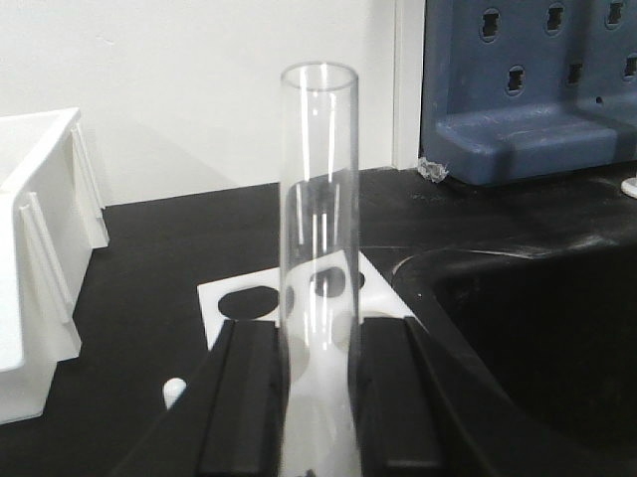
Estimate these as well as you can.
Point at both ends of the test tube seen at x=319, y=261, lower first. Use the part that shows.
x=316, y=476 and x=321, y=62
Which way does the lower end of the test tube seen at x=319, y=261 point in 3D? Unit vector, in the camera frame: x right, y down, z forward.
[-0.01, 0.99, 0.15]
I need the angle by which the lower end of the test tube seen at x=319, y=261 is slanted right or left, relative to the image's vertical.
1° left
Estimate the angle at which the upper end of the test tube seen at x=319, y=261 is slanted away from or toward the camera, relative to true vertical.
21° away from the camera
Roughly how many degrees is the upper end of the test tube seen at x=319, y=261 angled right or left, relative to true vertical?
5° right
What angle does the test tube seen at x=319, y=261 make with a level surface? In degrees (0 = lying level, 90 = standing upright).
68°
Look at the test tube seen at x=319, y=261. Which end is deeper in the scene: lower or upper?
the lower end
